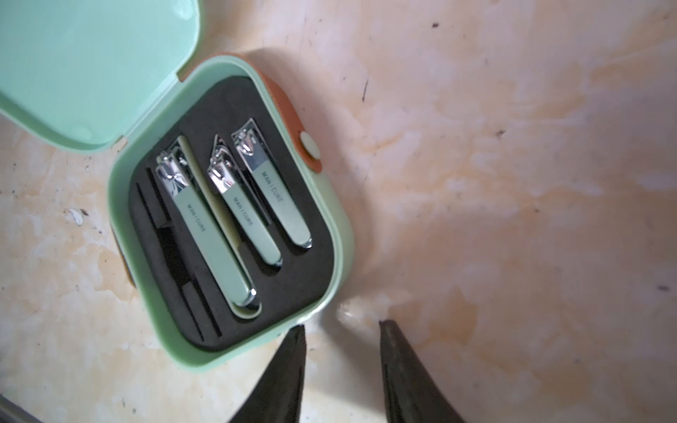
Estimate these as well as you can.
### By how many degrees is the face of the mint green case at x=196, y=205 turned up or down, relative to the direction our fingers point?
23° up

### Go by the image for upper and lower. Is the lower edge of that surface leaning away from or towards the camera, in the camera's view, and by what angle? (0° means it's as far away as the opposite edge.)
4° away from the camera

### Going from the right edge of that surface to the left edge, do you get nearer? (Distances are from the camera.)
no

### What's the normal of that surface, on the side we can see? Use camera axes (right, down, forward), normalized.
[-0.26, 0.07, -0.96]

